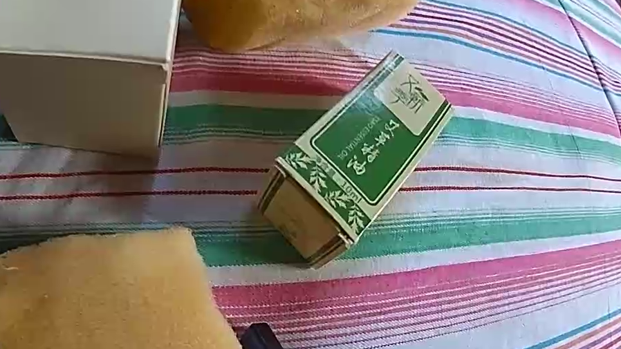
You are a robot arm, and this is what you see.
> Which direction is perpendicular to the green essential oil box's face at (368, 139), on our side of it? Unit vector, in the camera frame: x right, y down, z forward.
[0.30, -0.45, -0.84]
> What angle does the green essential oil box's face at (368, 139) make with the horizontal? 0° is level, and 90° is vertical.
4°
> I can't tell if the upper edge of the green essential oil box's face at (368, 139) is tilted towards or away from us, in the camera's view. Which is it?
Away
